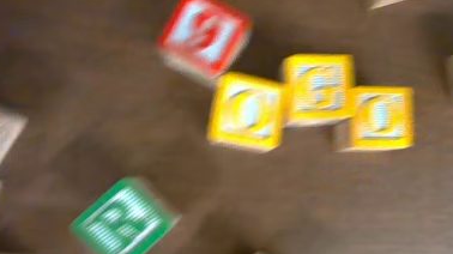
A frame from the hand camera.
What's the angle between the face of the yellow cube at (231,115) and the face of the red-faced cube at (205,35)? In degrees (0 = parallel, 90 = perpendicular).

1 degree

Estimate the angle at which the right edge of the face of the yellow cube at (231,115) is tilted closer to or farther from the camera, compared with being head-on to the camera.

farther from the camera by 1 degree

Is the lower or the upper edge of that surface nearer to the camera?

the lower edge

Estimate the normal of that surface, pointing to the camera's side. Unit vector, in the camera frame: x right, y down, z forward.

[0.00, -0.12, -0.99]

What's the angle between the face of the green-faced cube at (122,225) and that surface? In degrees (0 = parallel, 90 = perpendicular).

0 degrees

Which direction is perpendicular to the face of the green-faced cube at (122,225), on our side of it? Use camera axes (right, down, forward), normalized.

[0.00, -0.12, -0.99]

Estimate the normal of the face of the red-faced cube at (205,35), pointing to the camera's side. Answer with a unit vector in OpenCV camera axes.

[0.00, -0.10, -1.00]

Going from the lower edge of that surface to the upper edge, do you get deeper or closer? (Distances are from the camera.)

deeper

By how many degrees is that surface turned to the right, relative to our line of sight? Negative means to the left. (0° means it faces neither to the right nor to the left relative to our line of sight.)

-2

